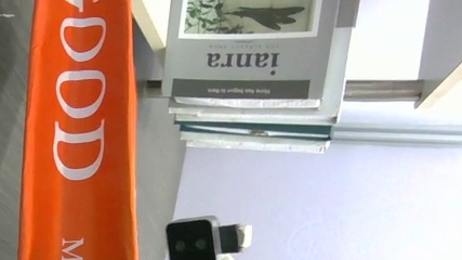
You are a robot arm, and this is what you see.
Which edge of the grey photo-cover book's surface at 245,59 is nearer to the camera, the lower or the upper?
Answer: Lower
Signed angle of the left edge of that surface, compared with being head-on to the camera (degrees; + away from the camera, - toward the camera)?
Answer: 3
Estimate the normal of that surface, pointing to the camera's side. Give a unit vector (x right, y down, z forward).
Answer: [-0.07, -0.21, -0.98]
